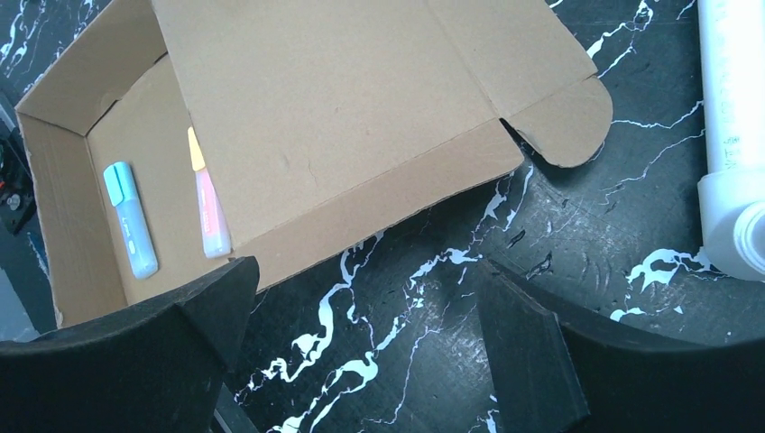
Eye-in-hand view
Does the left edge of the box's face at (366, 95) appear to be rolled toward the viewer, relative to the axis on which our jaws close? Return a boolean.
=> false
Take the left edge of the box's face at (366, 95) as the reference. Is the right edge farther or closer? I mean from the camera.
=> closer
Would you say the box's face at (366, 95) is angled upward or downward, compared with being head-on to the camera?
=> upward
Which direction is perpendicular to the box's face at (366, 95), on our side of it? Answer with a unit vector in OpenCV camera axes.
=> (-0.19, -0.25, -0.95)
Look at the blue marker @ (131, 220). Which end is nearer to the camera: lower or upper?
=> the lower end
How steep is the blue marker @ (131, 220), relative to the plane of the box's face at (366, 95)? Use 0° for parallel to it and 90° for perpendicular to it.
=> 3°
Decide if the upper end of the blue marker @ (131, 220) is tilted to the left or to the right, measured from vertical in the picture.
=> to the left
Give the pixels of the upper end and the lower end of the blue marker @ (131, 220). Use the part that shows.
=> (113, 162) and (150, 276)
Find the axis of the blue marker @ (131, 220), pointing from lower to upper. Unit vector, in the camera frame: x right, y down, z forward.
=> (-0.44, -0.86, 0.26)
